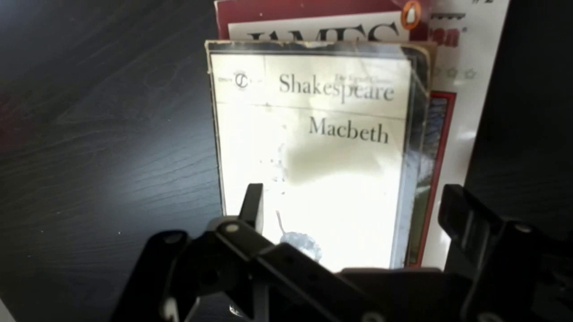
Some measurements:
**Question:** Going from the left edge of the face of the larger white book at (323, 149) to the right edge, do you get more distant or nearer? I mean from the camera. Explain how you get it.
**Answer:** Normal (right, down, forward): (-0.41, 0.33, -0.85)
Result: Nearer

